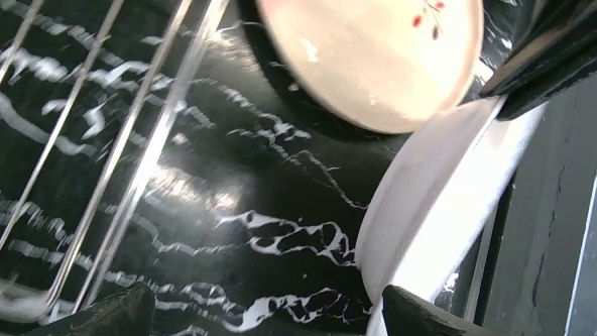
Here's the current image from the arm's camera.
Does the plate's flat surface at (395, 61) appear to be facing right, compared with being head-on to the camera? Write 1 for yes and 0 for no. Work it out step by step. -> Normal (right, down, forward): [0.46, -0.17, -0.87]
Result: 1
